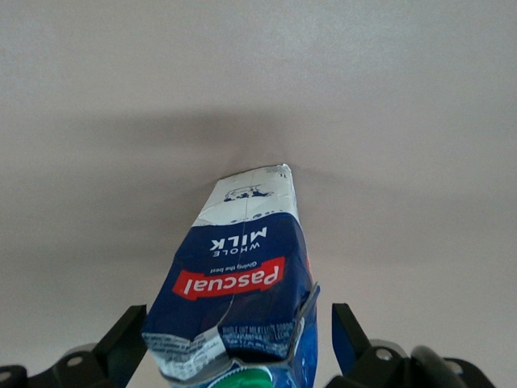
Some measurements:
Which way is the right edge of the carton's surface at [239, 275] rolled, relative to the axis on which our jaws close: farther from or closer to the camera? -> closer
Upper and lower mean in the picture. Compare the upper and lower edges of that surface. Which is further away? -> upper
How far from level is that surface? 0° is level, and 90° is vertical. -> 86 degrees
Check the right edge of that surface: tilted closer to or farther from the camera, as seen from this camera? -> closer
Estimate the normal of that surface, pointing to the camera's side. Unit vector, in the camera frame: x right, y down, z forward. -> [-0.19, -0.90, -0.39]
